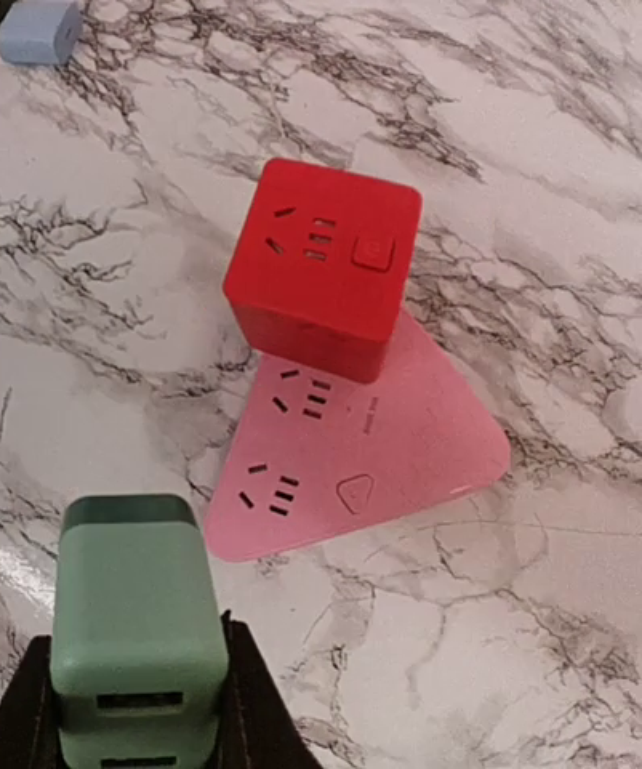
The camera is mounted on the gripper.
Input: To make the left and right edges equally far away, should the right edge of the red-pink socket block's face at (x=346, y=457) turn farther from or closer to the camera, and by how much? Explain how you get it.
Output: Normal (right, down, forward): (-0.01, -0.21, -0.98)
Result: Turn it 2° closer to the camera
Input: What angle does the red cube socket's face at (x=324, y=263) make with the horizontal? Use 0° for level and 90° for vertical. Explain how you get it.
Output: Normal (right, down, forward): (-0.02, -0.22, -0.98)
Up: (0.17, -0.16, -0.97)
Result: 12°
